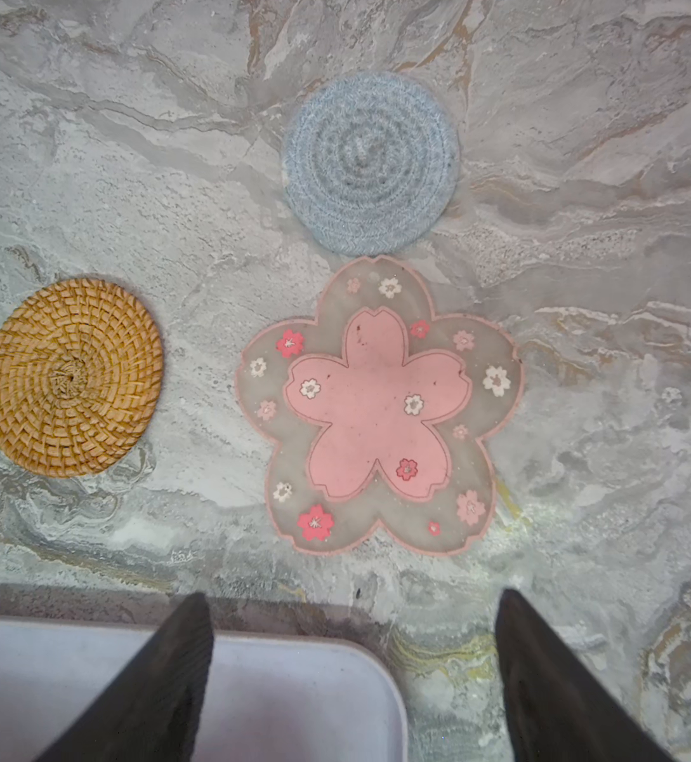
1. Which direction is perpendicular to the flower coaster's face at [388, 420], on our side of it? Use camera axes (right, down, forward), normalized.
[-0.08, -0.16, -0.98]
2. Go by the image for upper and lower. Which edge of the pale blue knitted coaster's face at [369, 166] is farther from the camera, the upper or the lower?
The upper edge.
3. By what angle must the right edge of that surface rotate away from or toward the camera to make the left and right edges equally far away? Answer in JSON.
{"turn": "none", "degrees": 0}
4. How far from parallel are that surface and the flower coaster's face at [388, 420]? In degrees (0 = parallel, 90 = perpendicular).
2 deg.
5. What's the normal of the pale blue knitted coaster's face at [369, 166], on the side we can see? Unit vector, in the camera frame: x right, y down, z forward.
[-0.04, -0.17, -0.98]
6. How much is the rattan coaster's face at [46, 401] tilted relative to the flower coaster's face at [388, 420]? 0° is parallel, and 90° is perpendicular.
1 deg.
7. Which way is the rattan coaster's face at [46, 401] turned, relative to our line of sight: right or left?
Left.
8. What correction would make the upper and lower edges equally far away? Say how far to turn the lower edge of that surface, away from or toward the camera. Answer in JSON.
{"turn": "away", "degrees": 8}
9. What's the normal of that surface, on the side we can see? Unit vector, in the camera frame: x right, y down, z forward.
[-0.08, -0.14, -0.99]
